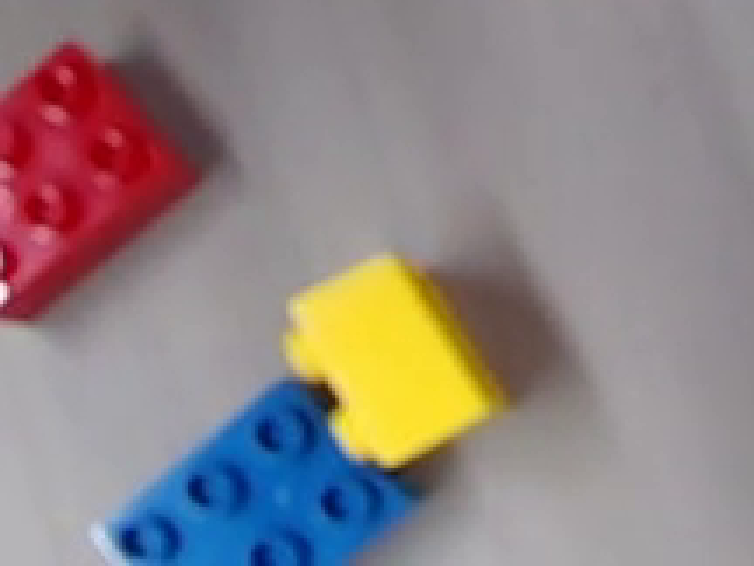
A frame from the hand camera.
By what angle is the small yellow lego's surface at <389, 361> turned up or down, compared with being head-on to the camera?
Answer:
2 deg up
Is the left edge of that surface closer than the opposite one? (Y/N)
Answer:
N
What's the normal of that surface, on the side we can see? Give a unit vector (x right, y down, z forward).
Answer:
(-0.21, -0.09, -0.97)
